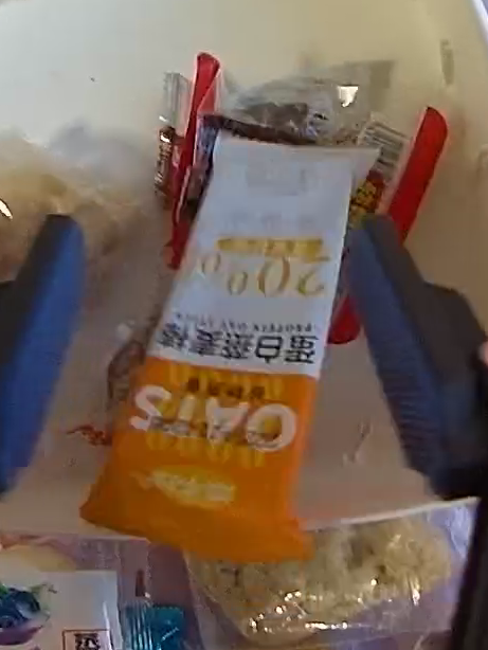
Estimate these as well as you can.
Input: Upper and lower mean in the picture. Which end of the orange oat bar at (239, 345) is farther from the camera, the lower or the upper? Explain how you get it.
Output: Ends: upper (292, 133); lower (179, 553)
Axis, lower to upper (right, down, forward): [0.22, -0.88, 0.41]
Result: the upper end
